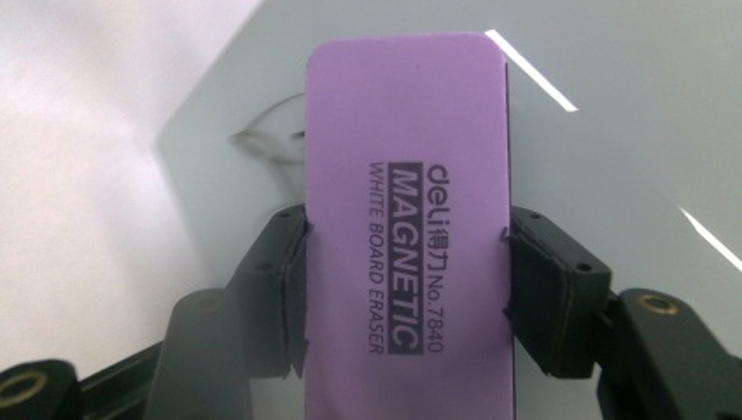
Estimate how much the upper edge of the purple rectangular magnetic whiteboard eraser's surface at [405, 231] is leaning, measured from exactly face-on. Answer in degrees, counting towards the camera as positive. -1
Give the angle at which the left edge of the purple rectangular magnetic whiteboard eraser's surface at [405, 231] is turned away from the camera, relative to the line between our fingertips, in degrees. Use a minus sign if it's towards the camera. 6
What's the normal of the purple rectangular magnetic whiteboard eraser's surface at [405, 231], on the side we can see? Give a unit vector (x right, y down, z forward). x=-0.10, y=-0.08, z=-0.99
